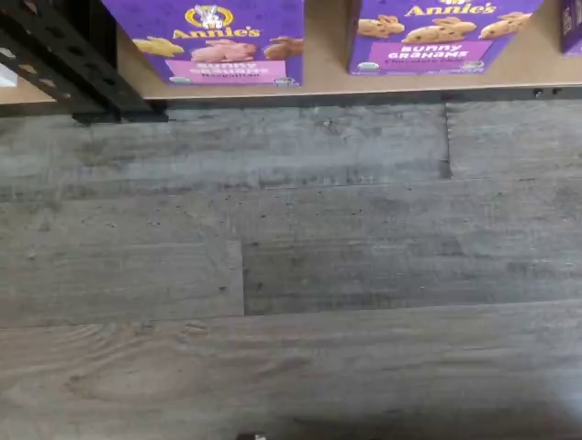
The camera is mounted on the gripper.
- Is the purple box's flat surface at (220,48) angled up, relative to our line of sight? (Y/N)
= N
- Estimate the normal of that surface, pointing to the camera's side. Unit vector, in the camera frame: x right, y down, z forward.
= (0.01, 1.00, -0.07)
